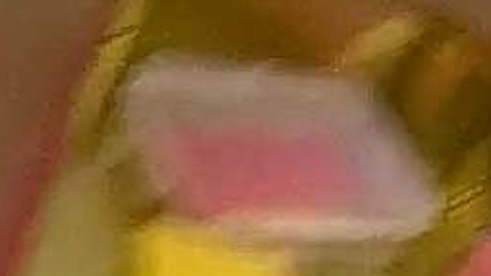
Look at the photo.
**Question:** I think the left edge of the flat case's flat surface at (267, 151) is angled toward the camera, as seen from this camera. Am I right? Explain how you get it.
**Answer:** Normal (right, down, forward): x=0.34, y=-0.72, z=-0.60
Result: Yes.

